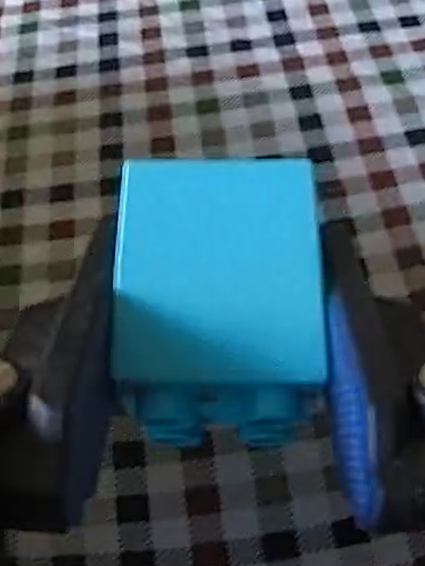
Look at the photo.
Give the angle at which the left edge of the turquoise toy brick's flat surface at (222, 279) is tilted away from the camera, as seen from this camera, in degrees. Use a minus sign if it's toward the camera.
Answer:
-1
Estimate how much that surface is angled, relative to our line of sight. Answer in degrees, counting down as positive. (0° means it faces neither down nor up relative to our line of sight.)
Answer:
-21
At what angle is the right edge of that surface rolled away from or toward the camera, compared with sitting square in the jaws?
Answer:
0°.
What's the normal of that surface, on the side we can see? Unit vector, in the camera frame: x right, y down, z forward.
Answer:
[0.00, -0.36, -0.93]
